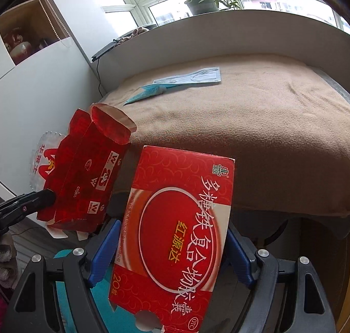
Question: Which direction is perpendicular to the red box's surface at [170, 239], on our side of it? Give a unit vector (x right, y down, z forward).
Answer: x=-0.18, y=-0.44, z=-0.88

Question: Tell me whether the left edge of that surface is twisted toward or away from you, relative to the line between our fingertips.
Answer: Away.

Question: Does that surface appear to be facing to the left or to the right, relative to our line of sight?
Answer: Left.

